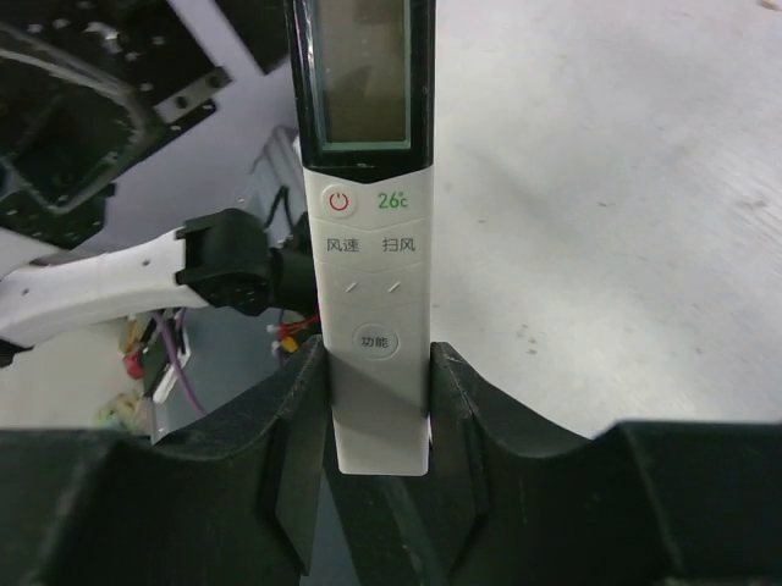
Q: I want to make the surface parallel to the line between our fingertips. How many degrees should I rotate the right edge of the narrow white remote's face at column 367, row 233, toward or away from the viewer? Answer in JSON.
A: {"turn": "away", "degrees": 2}
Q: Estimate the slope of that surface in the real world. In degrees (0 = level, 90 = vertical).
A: 61°.
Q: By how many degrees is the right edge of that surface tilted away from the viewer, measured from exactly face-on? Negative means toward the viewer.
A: -4
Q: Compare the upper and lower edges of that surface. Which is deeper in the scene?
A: The lower edge.
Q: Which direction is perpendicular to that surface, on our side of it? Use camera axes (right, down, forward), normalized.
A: (-0.02, 0.50, -0.87)
